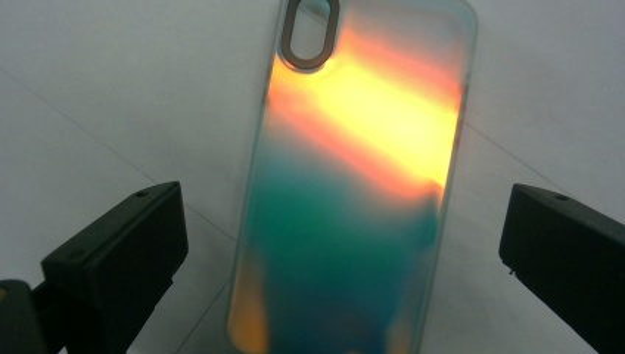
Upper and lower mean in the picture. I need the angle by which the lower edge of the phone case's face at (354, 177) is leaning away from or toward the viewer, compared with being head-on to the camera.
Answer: 1° away
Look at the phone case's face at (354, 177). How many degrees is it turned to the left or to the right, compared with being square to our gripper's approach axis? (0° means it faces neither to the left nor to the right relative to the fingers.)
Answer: 3° left
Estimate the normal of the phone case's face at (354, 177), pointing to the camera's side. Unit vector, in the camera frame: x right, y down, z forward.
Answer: x=-0.04, y=0.01, z=-1.00
